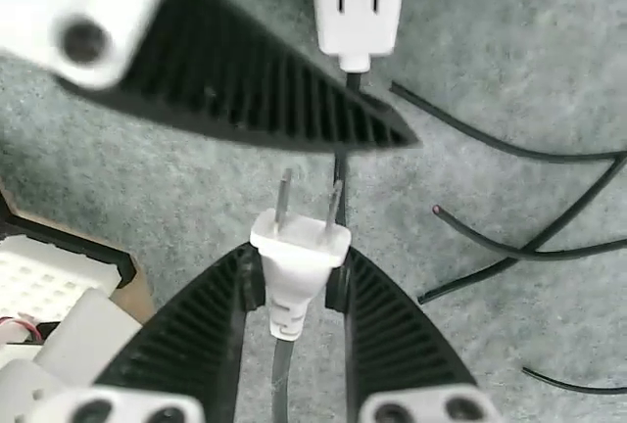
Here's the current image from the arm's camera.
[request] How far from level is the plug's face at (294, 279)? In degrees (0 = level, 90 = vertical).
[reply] 16 deg
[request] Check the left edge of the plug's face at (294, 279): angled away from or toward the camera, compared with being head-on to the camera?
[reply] away from the camera
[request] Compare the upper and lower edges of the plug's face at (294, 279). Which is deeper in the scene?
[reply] the lower edge
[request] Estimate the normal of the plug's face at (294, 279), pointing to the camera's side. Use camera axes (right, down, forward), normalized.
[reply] [-0.23, 0.65, -0.73]
